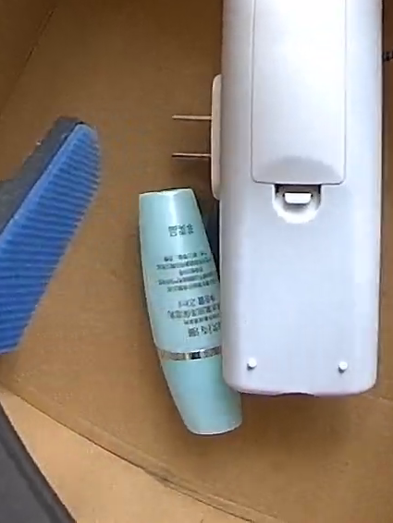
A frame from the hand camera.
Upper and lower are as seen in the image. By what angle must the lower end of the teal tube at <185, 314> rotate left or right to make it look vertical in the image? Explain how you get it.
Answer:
Ends: lower <210, 435>; upper <167, 189>
Result: turn it 10° left
